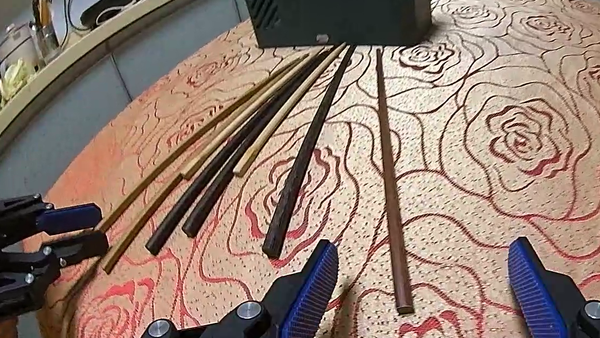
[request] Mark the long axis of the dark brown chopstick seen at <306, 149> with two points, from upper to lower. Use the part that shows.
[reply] <352, 44> and <269, 257>
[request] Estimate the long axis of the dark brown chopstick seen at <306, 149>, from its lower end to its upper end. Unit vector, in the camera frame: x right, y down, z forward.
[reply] [0.26, -0.68, 0.69]
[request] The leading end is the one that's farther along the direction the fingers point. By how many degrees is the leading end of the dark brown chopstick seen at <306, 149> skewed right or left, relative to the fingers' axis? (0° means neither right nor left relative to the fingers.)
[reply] 0 degrees.
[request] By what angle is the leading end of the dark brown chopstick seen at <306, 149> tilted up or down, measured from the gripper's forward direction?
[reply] Up by 27 degrees.
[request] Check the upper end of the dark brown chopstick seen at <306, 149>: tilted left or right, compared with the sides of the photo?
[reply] Right.
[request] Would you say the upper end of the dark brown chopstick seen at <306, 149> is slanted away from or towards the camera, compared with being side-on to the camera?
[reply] Away.
